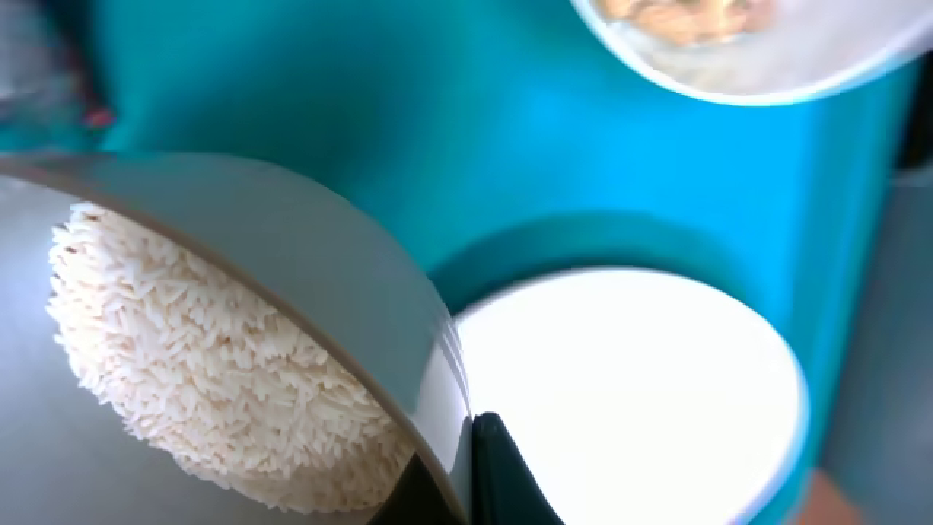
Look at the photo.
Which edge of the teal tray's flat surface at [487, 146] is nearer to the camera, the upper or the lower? upper
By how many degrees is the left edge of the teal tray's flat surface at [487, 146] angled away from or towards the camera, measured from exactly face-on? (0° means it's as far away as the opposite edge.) 3 degrees towards
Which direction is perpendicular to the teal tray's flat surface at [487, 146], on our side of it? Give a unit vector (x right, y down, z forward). x=0.01, y=0.42, z=-0.91
